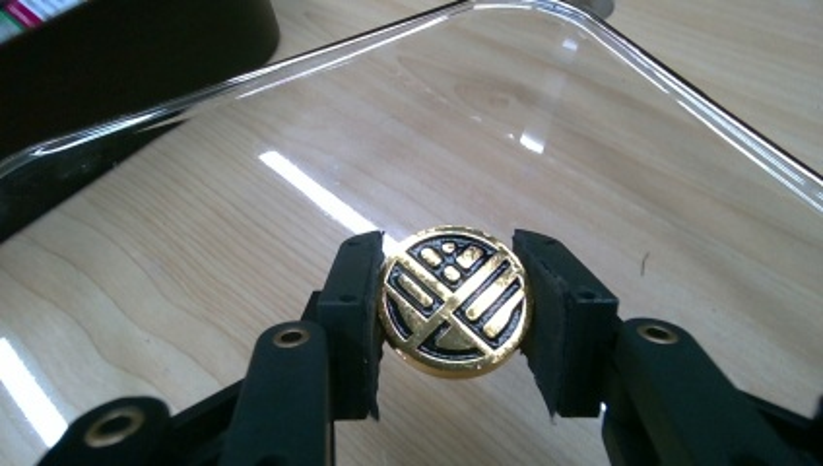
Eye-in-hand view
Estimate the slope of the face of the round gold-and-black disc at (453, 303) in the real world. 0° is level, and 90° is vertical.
3°
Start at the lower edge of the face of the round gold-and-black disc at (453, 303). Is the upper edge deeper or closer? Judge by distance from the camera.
Deeper
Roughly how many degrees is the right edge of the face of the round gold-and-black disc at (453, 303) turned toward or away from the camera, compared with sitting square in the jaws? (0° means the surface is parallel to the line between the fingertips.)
Toward the camera by 5°
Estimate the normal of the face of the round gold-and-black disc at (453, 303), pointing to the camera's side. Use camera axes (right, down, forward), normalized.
(-0.09, -0.48, -0.87)
